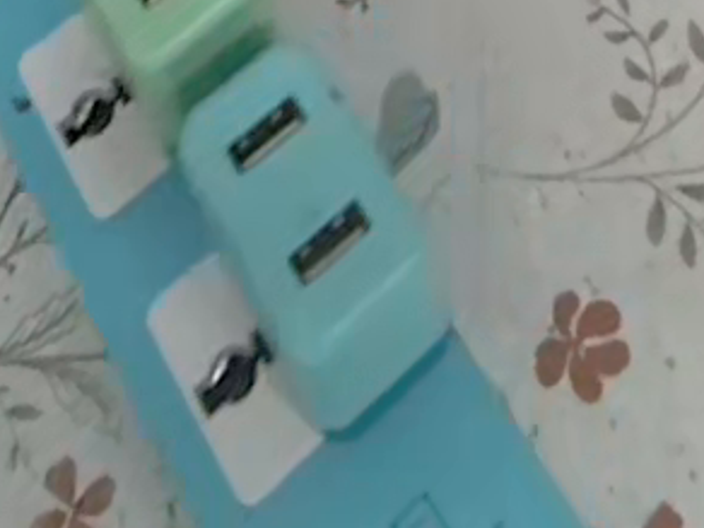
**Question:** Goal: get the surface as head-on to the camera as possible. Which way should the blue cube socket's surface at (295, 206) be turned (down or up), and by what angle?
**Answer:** Turn it down by 17°.

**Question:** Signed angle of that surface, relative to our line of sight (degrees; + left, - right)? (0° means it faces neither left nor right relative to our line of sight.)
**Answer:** 9

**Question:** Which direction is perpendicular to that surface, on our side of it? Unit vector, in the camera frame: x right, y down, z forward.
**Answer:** x=-0.12, y=-0.27, z=-0.96

